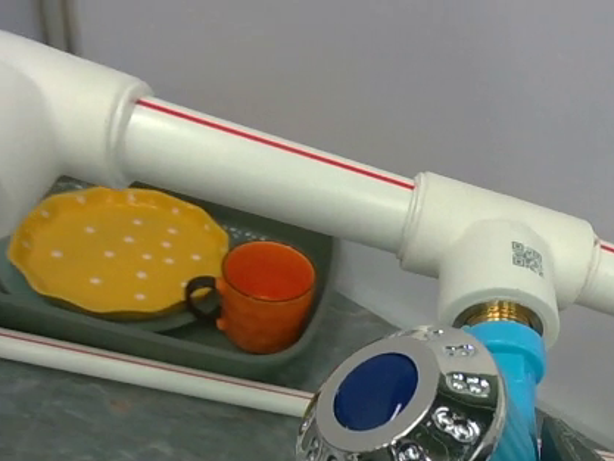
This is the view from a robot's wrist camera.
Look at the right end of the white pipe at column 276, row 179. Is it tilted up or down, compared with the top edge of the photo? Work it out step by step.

Ends: right column 406, row 220; left column 124, row 131
Result: Down.

